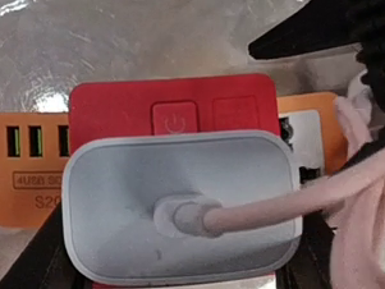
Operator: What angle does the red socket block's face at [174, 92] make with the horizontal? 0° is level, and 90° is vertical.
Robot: 4 deg
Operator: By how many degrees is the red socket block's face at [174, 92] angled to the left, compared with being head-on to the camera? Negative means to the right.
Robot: -3
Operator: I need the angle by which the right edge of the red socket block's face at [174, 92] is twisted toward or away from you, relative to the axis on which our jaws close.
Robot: 3 deg away
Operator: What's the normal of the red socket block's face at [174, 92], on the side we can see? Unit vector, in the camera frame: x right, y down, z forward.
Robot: [0.08, -0.06, -0.99]
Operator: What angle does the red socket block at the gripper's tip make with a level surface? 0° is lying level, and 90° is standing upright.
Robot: 3 deg
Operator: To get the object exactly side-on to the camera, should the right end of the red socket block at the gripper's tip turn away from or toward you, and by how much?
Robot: Turn it 3 deg toward me
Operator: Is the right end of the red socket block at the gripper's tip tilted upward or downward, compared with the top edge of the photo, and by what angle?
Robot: 4 deg up
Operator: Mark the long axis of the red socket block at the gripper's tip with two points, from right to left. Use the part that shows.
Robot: [277, 99] and [68, 113]
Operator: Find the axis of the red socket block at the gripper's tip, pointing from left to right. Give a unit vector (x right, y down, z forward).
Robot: [0.99, -0.08, 0.09]
